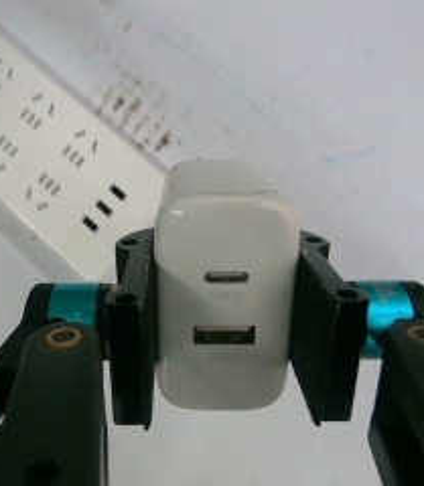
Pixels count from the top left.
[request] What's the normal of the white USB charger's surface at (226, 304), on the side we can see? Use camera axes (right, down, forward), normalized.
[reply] [0.08, 0.29, -0.96]
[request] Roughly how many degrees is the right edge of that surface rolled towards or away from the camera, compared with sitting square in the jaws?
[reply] Towards by 1°.
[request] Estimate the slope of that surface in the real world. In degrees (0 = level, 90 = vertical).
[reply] 22°.
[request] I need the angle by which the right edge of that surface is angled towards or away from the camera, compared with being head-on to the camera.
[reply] Away by 7°.
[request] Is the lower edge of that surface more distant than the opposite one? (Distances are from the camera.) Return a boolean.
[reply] True
